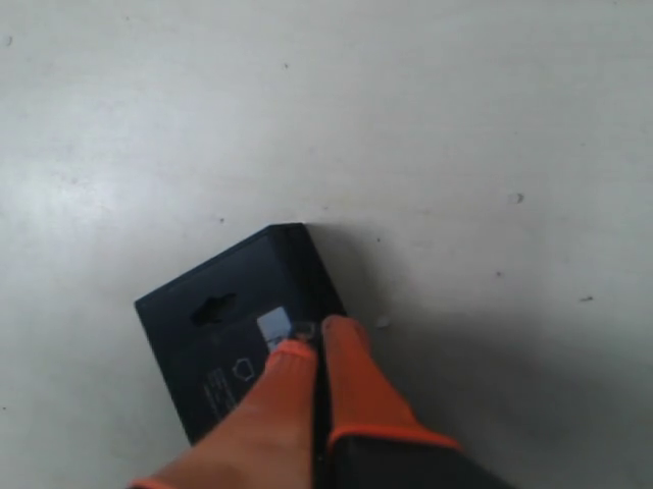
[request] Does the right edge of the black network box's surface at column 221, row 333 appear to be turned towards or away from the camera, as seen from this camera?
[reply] towards the camera
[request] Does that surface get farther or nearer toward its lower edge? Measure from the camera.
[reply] farther
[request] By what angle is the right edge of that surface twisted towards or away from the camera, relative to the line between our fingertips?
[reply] towards the camera by 22 degrees
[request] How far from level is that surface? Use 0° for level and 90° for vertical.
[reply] 2 degrees
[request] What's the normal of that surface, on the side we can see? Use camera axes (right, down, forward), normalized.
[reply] [-0.35, 0.10, -0.93]
